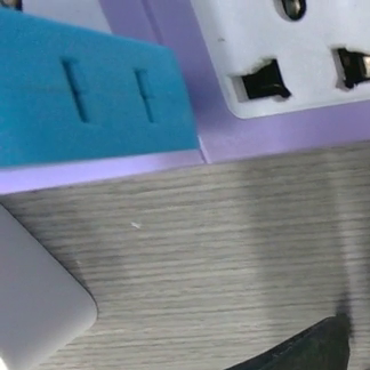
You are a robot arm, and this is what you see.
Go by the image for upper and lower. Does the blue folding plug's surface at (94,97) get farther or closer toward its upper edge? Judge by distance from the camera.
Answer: Farther
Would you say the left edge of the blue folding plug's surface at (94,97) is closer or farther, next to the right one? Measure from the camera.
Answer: Closer
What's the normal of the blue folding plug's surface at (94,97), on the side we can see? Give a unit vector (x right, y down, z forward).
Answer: [0.85, -0.12, -0.51]
